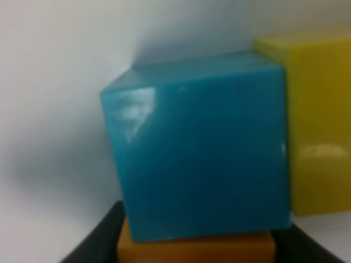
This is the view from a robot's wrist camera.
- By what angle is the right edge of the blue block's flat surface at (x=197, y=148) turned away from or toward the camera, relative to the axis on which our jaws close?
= Toward by 1°
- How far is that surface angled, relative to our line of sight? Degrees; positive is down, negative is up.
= 23
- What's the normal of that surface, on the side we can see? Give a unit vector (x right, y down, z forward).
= (-0.01, 0.34, -0.94)
